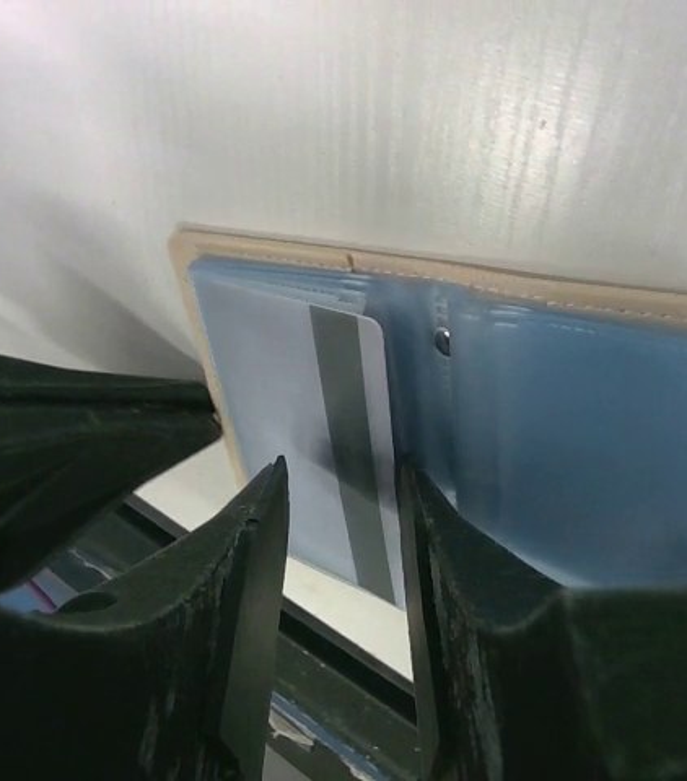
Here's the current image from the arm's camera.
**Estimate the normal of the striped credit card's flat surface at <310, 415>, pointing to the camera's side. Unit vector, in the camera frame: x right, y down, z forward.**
[-0.59, 0.49, -0.64]

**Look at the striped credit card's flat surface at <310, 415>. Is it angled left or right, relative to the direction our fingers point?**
left

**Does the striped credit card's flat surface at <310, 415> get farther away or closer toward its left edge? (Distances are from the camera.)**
farther away

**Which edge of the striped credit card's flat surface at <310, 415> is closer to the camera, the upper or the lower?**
the upper edge

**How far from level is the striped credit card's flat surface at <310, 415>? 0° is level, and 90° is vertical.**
1 degree

